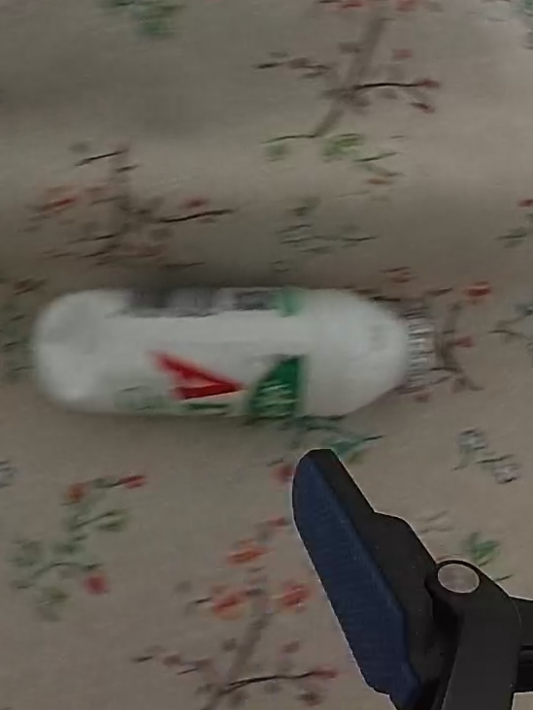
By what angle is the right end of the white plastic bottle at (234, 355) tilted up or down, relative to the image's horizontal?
2 degrees down

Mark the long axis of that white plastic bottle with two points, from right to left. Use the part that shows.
(435, 359) and (32, 348)

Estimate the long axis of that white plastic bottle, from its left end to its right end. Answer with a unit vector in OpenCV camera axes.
(1.00, 0.03, 0.02)

